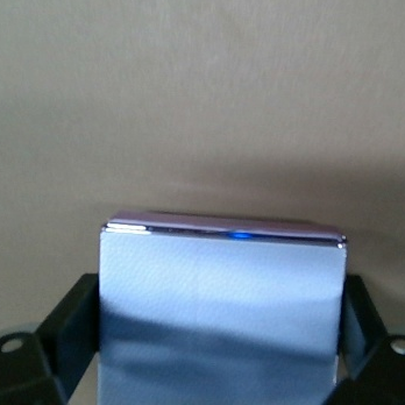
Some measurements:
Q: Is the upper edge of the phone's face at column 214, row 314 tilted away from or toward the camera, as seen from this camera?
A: toward
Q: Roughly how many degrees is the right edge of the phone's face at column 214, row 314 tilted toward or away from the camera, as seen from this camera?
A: toward by 7 degrees
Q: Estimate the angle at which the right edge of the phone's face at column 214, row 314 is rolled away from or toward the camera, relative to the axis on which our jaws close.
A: toward by 2 degrees
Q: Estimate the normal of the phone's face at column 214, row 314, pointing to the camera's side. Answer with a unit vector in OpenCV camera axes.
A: (-0.14, 0.21, -0.97)
